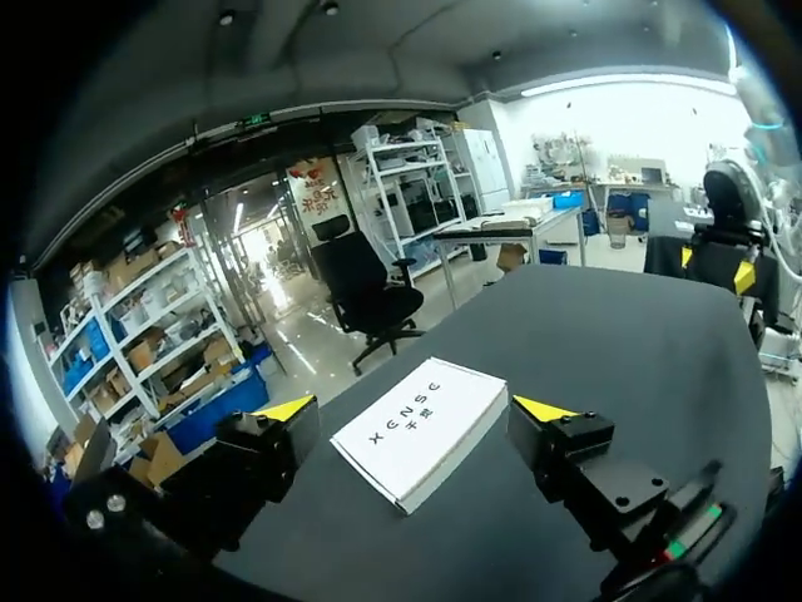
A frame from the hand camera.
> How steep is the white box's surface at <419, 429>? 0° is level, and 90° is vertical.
2 degrees
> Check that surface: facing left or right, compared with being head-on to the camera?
left
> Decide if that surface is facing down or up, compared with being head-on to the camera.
up
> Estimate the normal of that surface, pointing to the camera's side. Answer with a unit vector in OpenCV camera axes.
(-0.31, -0.89, -0.34)
